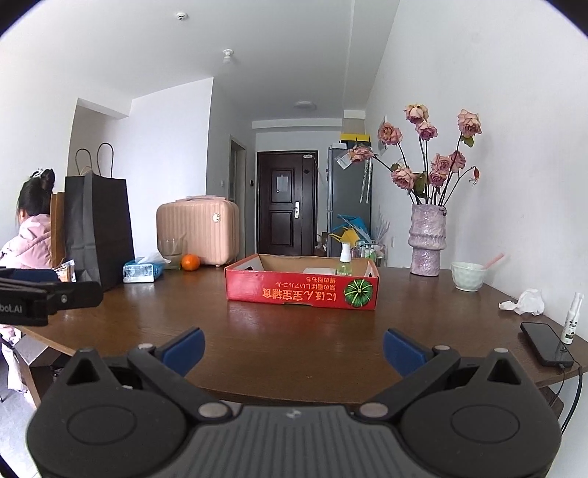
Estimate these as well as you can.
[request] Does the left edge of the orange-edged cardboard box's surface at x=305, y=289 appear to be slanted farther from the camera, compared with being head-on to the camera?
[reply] Yep.
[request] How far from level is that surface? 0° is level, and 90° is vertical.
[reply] 89 degrees.
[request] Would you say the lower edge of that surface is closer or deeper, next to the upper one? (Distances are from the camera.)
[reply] Deeper.
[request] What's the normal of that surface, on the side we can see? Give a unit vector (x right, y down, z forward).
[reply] (-0.19, 0.11, -0.98)
